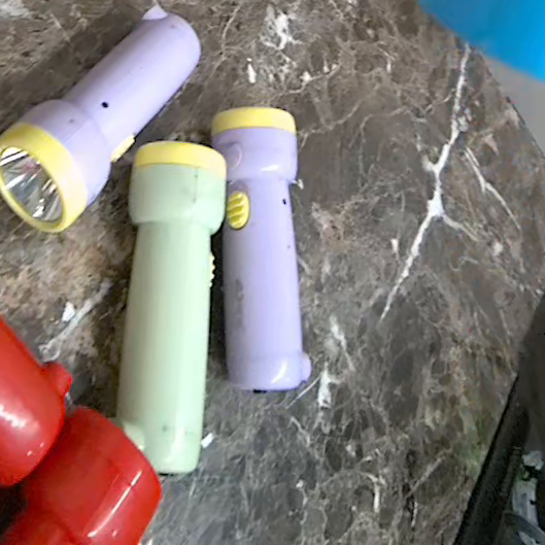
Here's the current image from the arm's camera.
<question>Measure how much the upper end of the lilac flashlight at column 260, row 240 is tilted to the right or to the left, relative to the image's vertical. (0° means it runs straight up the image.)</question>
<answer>1° to the left</answer>
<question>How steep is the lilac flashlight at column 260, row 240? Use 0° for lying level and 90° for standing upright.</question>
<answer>6°</answer>
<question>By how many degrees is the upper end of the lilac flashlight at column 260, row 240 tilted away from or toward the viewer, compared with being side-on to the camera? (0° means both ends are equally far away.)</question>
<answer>4° away from the viewer</answer>
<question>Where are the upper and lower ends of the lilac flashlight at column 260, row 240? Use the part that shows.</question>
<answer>column 258, row 107 and column 262, row 391</answer>
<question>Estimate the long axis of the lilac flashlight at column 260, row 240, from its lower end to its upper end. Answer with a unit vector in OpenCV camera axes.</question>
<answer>(0.00, -1.00, 0.04)</answer>
